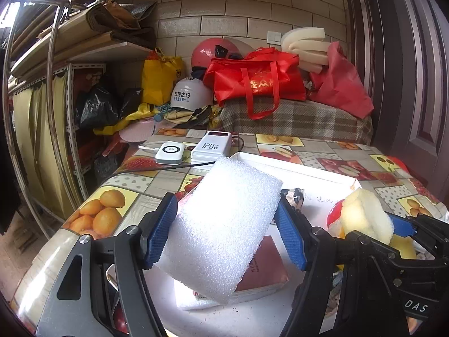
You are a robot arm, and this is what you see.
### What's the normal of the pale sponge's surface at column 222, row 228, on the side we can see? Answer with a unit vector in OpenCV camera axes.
[0.00, -0.48, -0.87]

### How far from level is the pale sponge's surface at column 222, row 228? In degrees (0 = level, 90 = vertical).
32°

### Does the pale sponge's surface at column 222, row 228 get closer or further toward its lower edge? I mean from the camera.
Closer

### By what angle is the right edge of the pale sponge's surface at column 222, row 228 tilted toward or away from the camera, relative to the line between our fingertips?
1° toward

